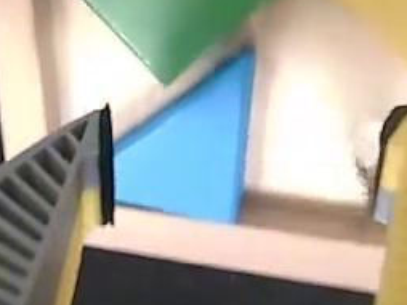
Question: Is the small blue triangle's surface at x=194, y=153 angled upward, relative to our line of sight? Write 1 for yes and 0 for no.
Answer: 0

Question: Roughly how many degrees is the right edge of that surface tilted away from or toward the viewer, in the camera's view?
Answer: 16 degrees toward

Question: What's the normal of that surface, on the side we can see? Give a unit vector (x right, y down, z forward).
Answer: [-0.23, 0.45, -0.86]

